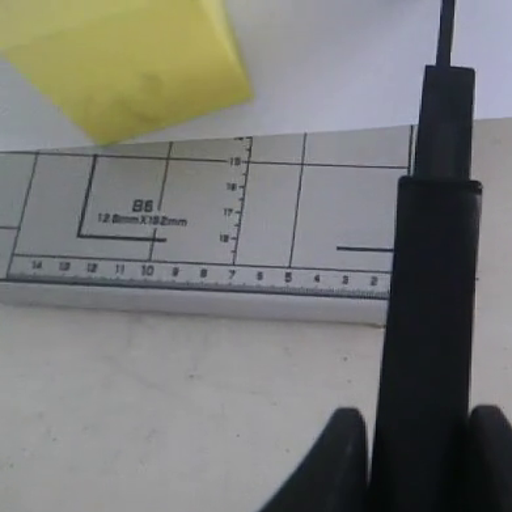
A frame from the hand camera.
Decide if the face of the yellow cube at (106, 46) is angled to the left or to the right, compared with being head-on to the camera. To the right
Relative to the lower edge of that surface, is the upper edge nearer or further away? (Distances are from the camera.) Nearer
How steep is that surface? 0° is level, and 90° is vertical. 83 degrees
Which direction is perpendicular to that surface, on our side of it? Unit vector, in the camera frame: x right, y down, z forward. [0.28, 0.82, -0.50]
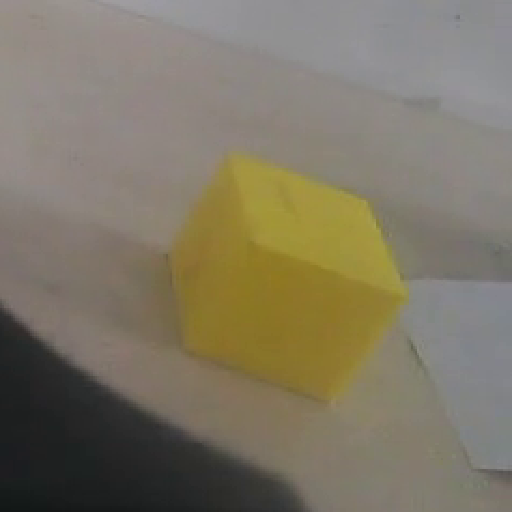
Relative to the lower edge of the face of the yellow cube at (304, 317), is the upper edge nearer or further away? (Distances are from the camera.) Nearer
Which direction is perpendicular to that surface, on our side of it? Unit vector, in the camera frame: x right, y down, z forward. [0.11, 0.63, -0.77]
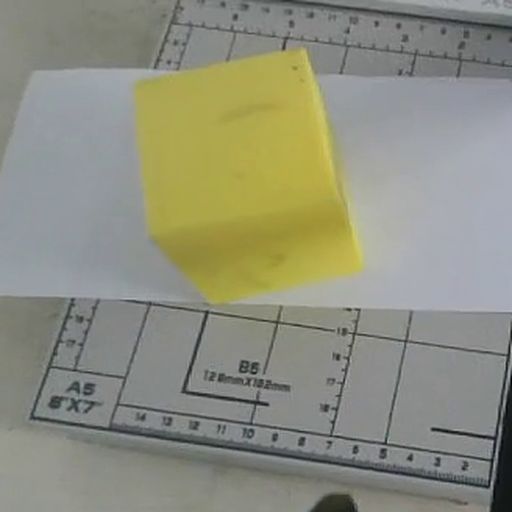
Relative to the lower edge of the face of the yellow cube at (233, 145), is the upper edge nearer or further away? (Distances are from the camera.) Further away
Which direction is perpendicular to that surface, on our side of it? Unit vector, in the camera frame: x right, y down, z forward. [-0.27, -0.43, -0.86]
